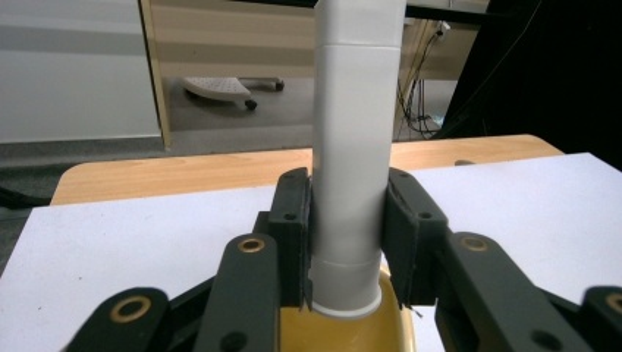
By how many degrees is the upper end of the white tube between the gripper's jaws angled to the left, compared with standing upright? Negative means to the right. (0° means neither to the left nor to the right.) 12
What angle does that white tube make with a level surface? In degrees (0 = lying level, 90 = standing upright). 67°
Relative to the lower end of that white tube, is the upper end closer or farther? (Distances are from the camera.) Closer
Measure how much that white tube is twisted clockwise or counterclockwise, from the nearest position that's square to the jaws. 2° CW
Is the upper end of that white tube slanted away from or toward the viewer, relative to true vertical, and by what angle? 20° away
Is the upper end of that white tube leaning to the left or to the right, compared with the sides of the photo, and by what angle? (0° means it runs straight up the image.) 4° right
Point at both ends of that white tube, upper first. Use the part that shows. 362,0 and 341,318
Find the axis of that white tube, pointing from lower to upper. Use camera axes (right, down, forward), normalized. x=0.03, y=-0.96, z=-0.28
